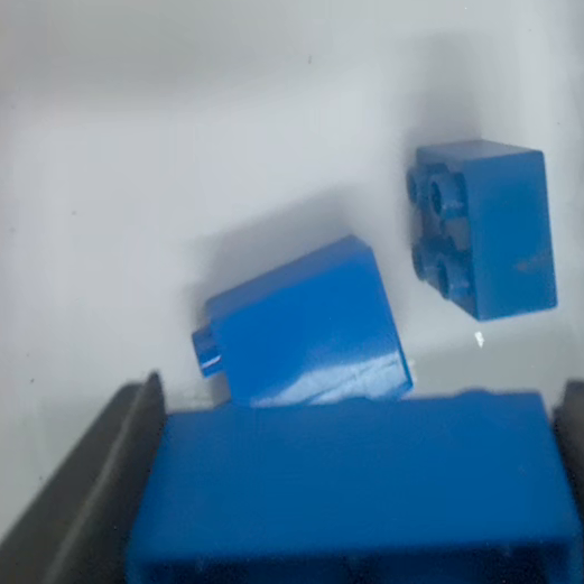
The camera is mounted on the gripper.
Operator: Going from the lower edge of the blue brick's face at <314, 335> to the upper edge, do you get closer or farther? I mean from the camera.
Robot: closer
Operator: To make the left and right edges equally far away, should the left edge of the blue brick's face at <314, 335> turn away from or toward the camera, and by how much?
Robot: turn it 12 degrees away from the camera
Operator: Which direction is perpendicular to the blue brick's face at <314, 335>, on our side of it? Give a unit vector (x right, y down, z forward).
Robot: [0.16, 0.23, -0.96]
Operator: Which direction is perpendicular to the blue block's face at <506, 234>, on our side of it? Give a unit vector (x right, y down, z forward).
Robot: [0.15, 0.25, -0.96]
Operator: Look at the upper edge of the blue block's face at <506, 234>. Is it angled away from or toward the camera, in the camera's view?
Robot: toward the camera
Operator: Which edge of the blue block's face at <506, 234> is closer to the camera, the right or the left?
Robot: the left edge
